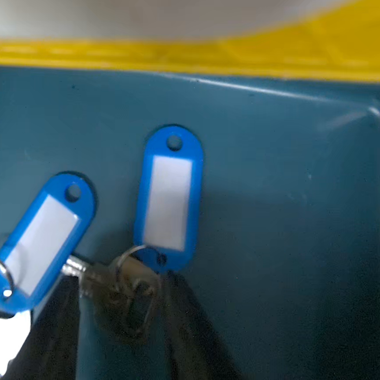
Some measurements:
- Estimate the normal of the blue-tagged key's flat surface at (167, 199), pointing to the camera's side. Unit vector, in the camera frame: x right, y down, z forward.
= [0.16, -0.07, -0.98]
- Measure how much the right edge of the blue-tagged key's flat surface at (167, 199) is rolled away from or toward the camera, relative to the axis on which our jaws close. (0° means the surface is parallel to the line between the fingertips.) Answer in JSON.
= {"direction": "toward", "degrees": 4}
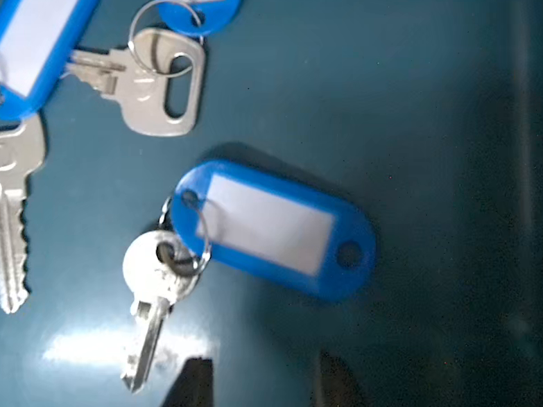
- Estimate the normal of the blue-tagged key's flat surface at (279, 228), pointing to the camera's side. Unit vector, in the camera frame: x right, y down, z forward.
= [-0.12, 0.16, -0.98]
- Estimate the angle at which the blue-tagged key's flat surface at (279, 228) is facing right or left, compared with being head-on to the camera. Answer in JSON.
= {"direction": "left", "degrees": 6}
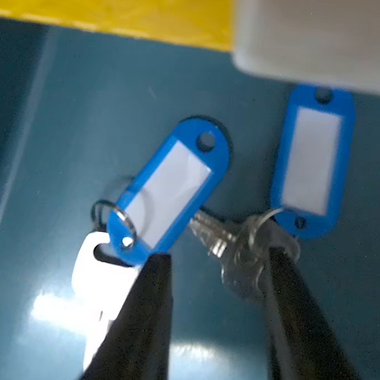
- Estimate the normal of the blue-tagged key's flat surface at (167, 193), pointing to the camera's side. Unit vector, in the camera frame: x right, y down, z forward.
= [-0.09, 0.17, -0.98]
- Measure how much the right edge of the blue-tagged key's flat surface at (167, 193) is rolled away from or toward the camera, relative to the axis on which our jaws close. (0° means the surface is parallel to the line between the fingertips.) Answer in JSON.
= {"direction": "toward", "degrees": 1}
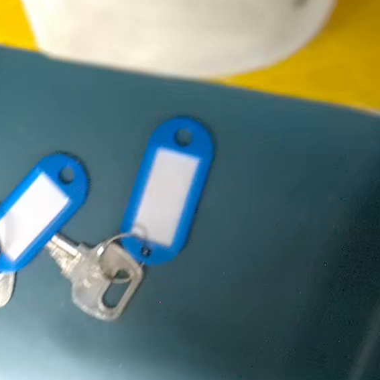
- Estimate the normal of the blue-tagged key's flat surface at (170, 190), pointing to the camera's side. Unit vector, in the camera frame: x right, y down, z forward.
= [0.08, -0.08, -0.99]
